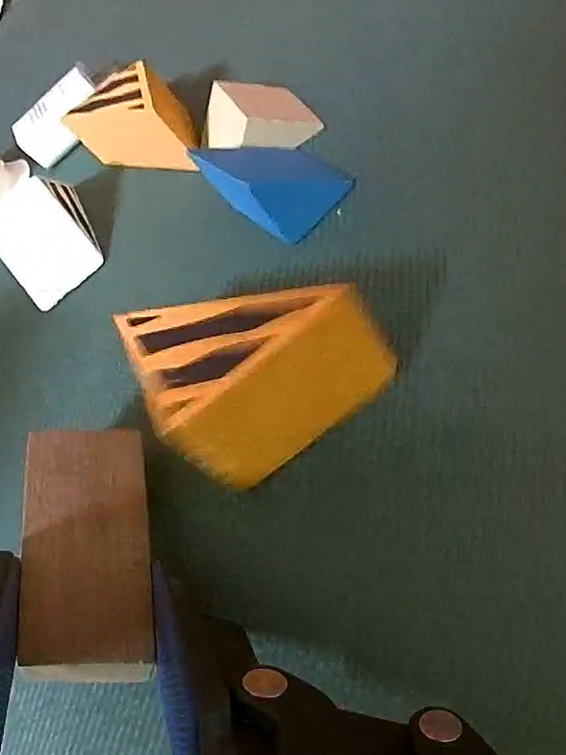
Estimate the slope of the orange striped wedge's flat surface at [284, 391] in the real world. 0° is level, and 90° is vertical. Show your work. Normal (right, down, forward): (0.43, 0.55, -0.71)
Up: (-0.40, -0.45, -0.80)
Result: 81°
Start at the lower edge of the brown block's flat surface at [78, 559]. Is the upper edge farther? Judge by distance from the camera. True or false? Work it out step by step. Normal (right, down, forward): (0.19, -0.68, -0.71)
Result: True
